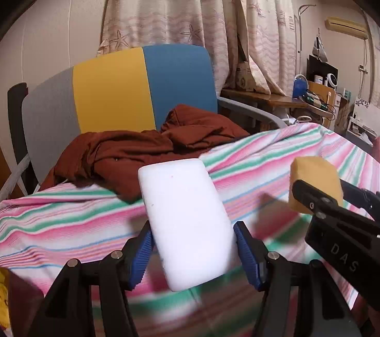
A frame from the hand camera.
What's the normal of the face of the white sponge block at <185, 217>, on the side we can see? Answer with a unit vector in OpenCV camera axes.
x=0.14, y=-0.59, z=-0.80

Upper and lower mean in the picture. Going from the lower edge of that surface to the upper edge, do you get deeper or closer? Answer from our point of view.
Deeper.

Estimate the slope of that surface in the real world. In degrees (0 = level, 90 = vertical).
23 deg.

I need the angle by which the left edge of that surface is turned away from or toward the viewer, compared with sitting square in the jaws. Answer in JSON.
{"direction": "toward", "degrees": 8}

